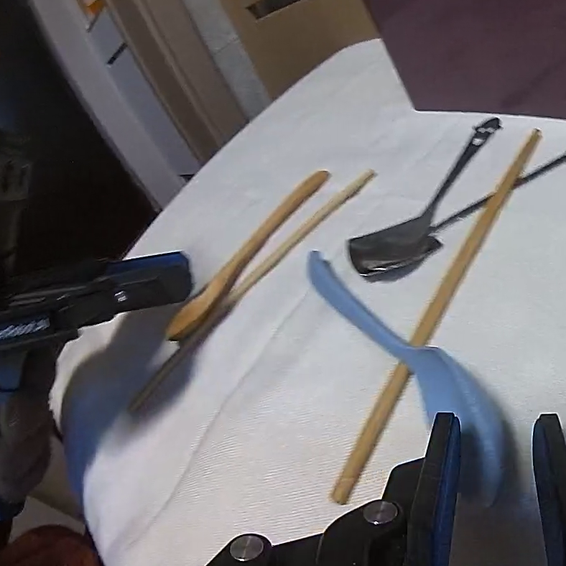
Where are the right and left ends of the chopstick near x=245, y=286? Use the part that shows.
x=374, y=172 and x=131, y=413

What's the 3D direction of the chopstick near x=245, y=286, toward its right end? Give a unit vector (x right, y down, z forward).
[0.74, -0.68, 0.01]

